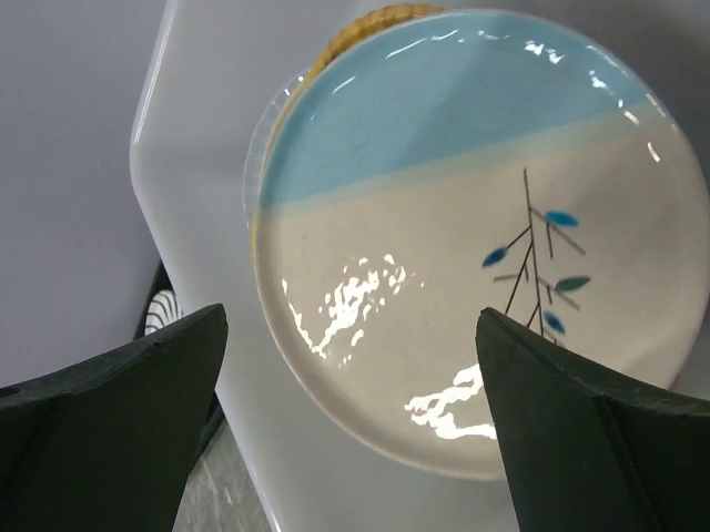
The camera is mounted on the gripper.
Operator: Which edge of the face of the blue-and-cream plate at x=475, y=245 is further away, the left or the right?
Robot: Left.
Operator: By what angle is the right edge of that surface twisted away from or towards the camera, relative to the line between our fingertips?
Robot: Towards by 29 deg.
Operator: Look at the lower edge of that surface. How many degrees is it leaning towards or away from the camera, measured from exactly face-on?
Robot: Away by 4 deg.
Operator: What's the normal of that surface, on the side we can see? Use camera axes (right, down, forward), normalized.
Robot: [-0.51, 0.10, -0.86]
